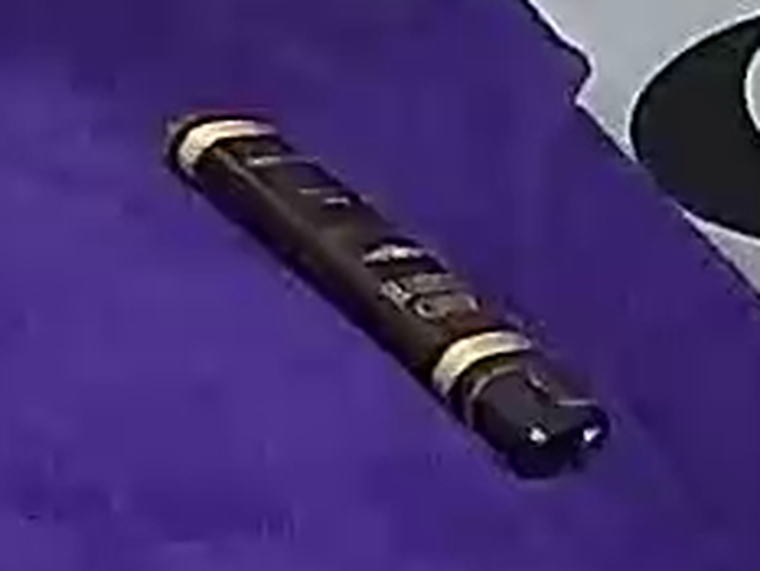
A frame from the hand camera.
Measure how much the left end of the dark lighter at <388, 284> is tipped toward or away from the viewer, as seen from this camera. away by 25°
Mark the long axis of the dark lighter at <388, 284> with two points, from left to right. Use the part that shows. <178, 115> and <586, 465>
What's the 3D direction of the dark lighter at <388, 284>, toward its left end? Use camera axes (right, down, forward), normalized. [-0.70, -0.58, 0.42]
